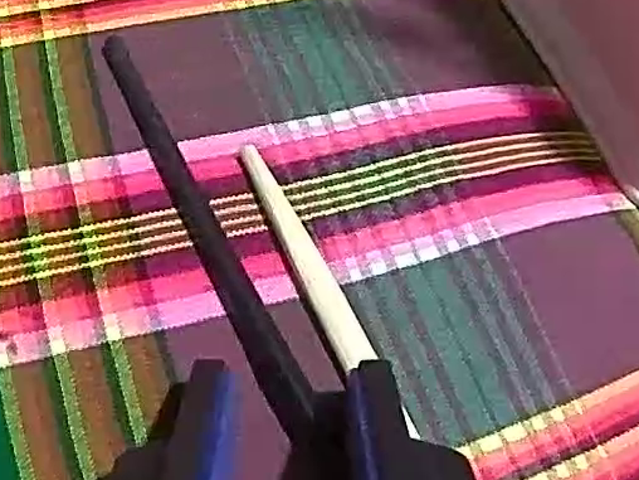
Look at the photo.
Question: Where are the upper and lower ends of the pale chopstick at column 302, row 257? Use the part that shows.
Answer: column 244, row 147 and column 360, row 367

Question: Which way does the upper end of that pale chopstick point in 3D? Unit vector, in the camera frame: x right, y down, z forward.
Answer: [-0.42, -0.77, 0.48]

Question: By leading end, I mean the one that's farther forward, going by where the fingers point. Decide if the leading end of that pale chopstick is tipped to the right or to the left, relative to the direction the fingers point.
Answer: left

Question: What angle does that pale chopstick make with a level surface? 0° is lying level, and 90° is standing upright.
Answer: 5°

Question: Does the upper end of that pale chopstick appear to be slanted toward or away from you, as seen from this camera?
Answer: away

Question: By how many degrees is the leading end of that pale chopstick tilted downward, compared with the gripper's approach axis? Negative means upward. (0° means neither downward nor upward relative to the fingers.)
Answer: -38

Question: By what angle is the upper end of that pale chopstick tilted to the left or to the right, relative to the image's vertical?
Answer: left by 28°

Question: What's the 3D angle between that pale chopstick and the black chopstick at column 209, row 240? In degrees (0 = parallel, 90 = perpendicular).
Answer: 6°

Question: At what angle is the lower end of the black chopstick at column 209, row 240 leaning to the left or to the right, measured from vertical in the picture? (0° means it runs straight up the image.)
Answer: right by 27°

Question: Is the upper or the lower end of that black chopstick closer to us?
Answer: lower

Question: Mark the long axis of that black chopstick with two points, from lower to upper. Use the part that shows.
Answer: column 315, row 440 and column 109, row 37

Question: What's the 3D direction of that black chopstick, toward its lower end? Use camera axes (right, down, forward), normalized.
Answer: [0.47, 0.79, -0.39]

